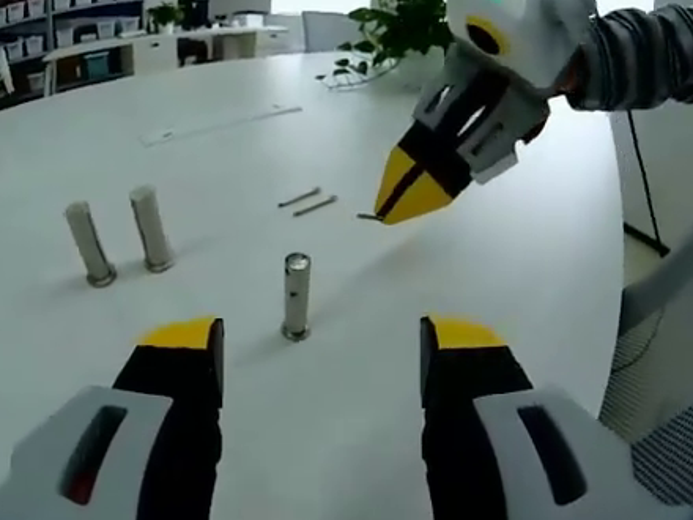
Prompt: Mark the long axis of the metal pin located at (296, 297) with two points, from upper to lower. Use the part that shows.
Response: (298, 253) and (294, 340)

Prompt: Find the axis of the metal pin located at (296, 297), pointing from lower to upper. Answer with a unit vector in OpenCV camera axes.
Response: [0.12, -0.75, -0.66]

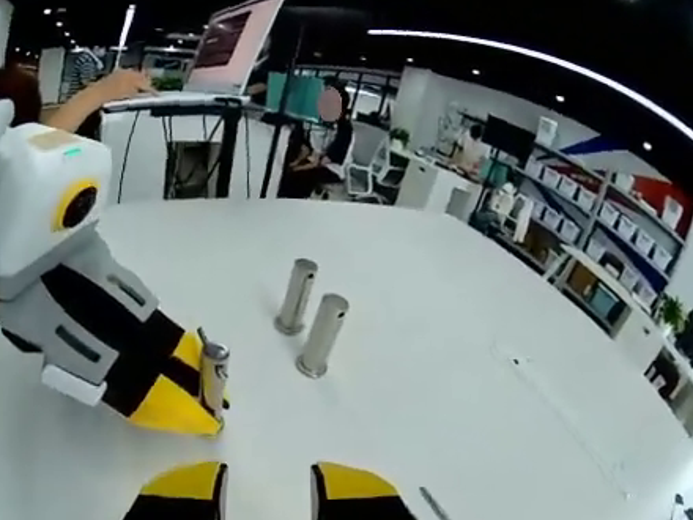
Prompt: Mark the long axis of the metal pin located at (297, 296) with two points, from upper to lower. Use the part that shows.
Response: (307, 259) and (286, 334)

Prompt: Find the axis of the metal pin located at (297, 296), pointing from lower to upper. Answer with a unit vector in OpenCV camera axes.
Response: [0.30, -0.88, -0.37]

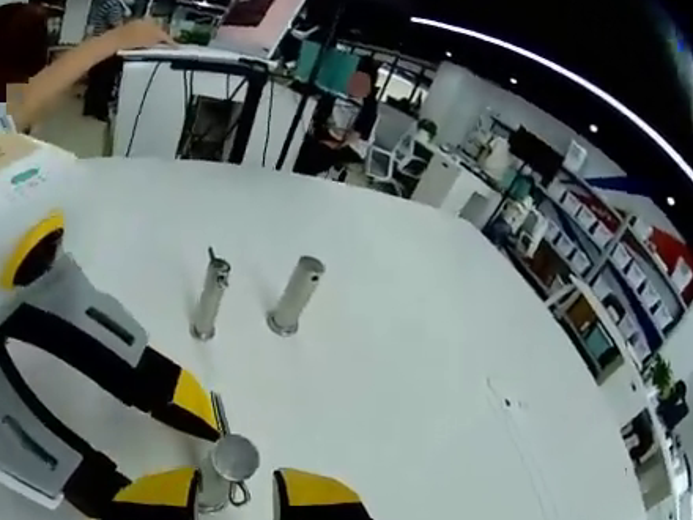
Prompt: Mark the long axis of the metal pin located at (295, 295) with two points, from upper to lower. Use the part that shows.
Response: (315, 258) and (275, 333)

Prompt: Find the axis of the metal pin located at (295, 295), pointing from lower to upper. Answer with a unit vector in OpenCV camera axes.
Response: [0.45, -0.78, -0.43]

